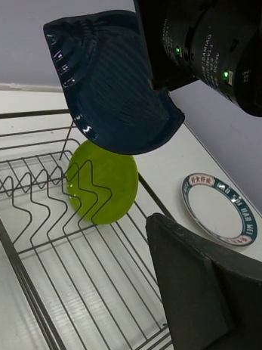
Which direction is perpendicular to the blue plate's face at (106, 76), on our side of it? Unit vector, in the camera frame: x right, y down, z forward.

[-0.42, 0.29, -0.86]

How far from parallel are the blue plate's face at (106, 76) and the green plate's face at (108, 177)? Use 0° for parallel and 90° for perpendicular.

20 deg.

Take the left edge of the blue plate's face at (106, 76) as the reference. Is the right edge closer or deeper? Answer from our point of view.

Closer.

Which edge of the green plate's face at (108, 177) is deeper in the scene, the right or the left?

Left.

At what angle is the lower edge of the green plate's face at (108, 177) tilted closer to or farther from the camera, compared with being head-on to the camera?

3 deg closer.

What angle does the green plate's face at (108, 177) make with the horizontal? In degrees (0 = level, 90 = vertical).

70 deg.

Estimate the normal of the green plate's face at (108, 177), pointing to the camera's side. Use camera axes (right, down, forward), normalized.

[-0.48, -0.05, -0.88]

